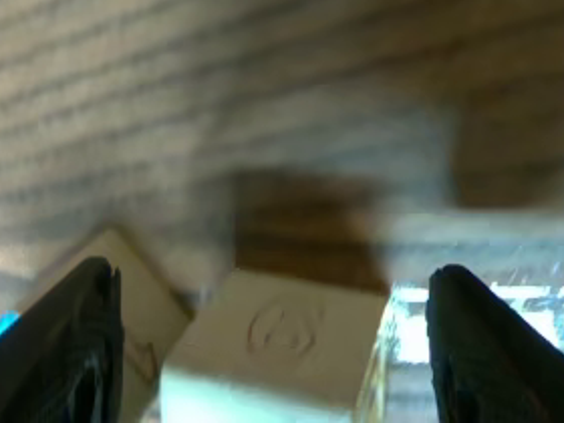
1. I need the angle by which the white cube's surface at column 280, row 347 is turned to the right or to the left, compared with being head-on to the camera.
2° right.
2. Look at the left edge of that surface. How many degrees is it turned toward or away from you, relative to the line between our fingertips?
1° toward.
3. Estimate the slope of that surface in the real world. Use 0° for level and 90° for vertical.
85°.
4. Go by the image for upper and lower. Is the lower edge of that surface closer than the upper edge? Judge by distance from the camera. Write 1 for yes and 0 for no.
1
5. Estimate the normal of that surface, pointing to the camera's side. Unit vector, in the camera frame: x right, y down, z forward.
[0.02, -0.84, -0.55]
